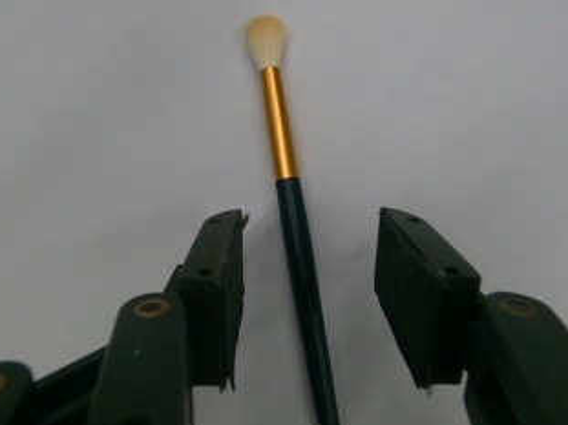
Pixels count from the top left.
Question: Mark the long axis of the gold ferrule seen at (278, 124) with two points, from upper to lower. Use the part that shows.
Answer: (268, 67) and (287, 177)

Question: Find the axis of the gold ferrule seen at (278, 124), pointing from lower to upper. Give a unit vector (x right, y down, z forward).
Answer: (-0.17, -0.98, 0.08)

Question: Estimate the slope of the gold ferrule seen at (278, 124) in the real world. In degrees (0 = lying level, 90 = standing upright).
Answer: 1°

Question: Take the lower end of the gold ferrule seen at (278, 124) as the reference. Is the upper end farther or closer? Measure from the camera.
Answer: Farther

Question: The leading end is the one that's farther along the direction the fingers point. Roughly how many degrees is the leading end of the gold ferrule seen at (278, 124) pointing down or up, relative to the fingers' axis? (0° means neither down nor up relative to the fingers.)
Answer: 68° up

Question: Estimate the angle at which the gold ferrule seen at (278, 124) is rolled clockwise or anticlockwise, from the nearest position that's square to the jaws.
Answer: 10° anticlockwise

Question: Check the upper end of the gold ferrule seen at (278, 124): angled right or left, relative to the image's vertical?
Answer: Left

